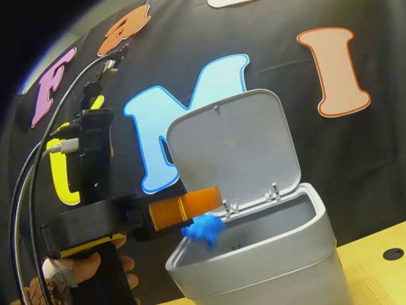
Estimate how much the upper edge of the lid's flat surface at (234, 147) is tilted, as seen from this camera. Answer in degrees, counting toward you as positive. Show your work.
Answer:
Normal (right, down, forward): [-0.27, 0.14, -0.95]
Result: 7
